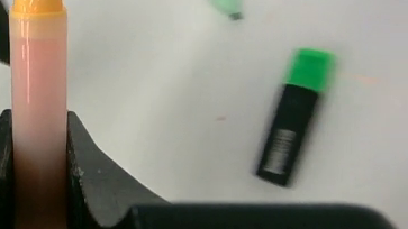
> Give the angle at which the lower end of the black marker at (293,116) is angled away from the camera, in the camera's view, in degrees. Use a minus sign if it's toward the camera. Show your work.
Ends: lower (270,181); upper (317,50)
Axis, upper to lower (right, down, forward): [-0.37, 0.90, -0.23]
Result: -17
